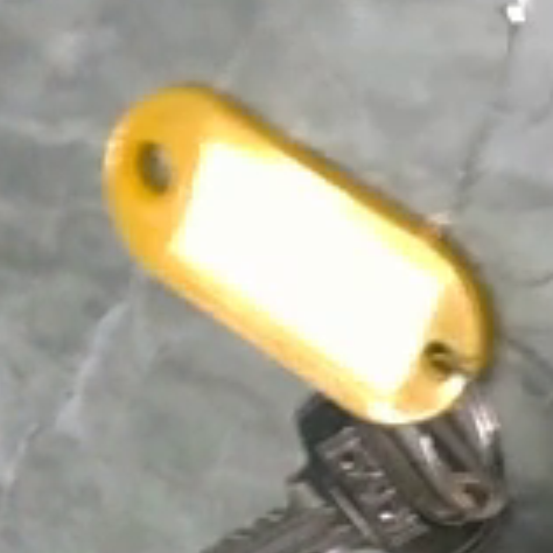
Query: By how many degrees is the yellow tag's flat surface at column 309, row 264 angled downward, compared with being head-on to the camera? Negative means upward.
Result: 18
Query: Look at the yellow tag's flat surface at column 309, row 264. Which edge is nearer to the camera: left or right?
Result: right
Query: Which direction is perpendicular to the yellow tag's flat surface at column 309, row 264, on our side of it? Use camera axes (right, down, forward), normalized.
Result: x=-0.56, y=0.27, z=-0.78
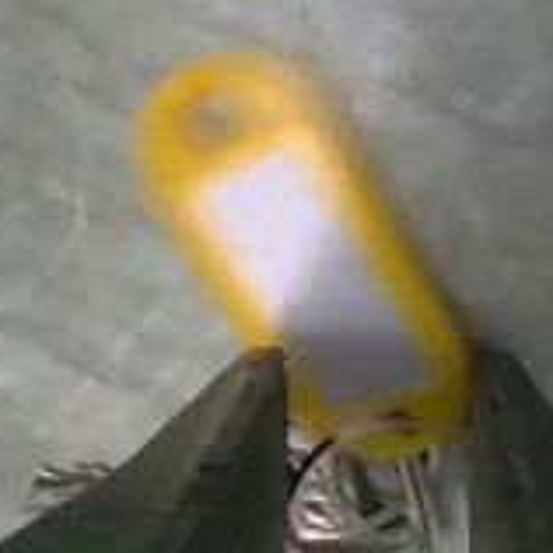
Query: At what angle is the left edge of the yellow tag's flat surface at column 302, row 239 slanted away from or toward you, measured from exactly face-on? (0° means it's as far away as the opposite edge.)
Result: 21° away
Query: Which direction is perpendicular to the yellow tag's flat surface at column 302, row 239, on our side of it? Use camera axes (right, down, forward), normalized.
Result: x=-0.34, y=0.46, z=-0.82
